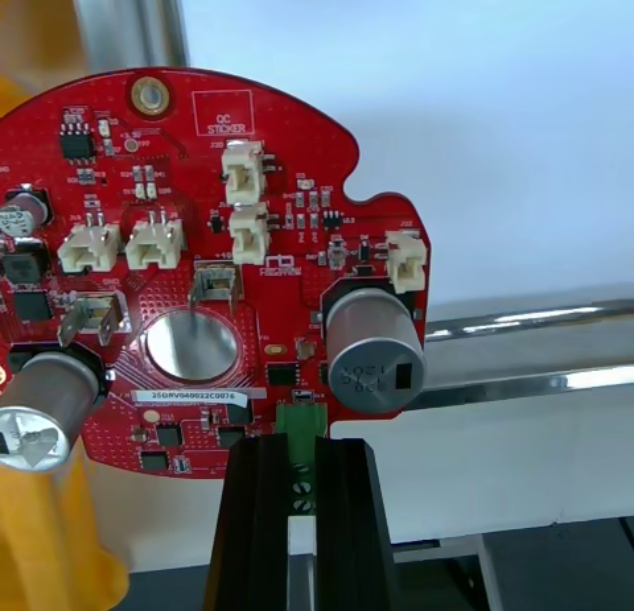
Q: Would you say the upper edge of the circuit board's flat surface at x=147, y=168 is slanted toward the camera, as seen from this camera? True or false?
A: true
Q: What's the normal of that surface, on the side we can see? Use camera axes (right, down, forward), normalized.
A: x=0.03, y=0.53, z=-0.85
